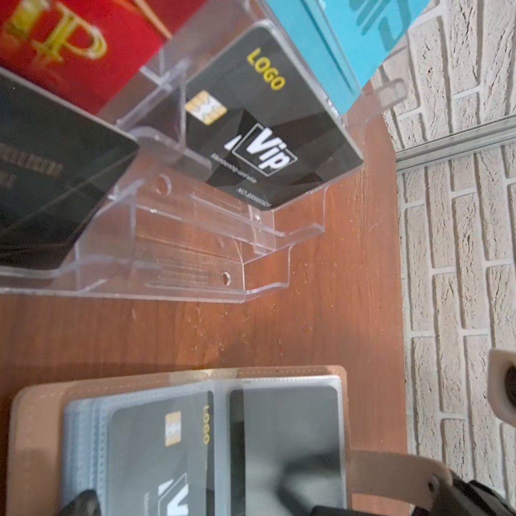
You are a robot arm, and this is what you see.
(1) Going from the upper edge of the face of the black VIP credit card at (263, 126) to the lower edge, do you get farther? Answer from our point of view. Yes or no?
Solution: Yes.
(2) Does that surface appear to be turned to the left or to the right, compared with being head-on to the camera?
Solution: To the right.
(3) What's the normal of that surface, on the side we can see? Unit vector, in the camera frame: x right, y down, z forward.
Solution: [0.22, 0.93, -0.28]
